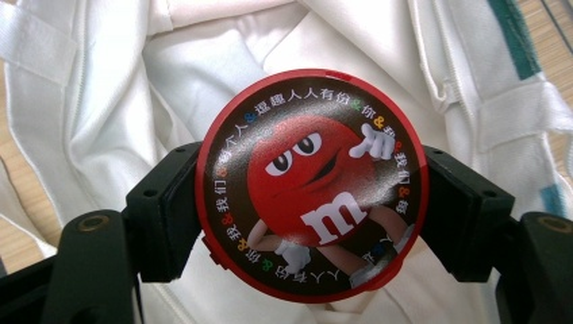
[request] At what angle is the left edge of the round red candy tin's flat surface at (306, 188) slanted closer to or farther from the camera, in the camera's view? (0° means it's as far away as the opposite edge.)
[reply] Closer to the camera by 4°
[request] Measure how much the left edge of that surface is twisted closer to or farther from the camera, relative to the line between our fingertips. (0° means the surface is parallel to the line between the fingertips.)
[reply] Closer to the camera by 1°
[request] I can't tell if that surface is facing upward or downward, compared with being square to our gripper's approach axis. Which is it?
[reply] Upward
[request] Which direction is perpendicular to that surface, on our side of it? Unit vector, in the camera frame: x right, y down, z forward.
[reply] [0.01, -0.02, -1.00]
